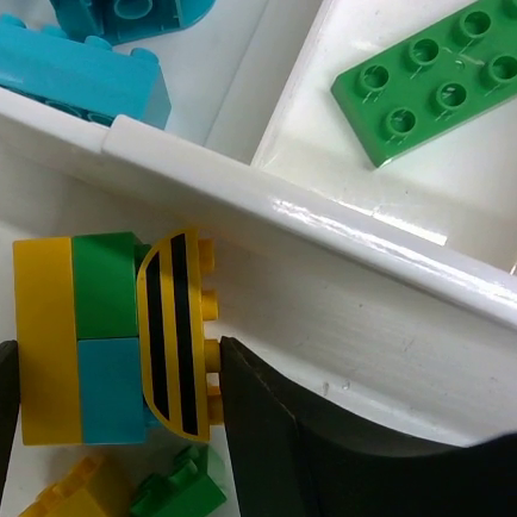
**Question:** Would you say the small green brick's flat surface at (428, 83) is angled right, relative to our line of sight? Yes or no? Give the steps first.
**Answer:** Normal (right, down, forward): [0.11, -0.06, -0.99]
Result: yes

